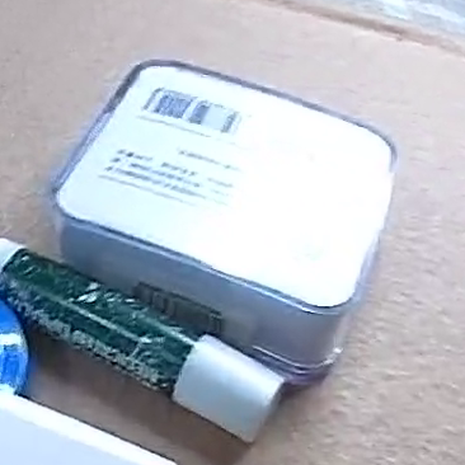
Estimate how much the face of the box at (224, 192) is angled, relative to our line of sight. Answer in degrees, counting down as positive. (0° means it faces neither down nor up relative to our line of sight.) -47
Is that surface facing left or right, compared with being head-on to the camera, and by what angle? 10° right.
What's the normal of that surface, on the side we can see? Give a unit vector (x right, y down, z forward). x=0.13, y=-0.69, z=-0.71
